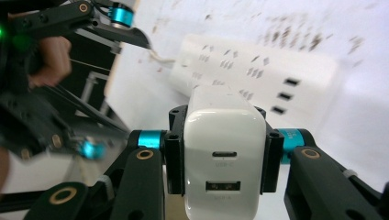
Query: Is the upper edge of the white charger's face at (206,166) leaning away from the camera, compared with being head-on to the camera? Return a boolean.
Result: false
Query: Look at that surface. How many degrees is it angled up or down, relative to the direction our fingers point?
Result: down by 2 degrees
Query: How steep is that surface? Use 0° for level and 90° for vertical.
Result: 54 degrees
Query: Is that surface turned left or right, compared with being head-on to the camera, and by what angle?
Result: right by 3 degrees
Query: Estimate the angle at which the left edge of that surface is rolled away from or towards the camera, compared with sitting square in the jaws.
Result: away from the camera by 1 degree
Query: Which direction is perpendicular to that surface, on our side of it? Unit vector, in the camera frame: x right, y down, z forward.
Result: [-0.01, 0.33, -0.94]
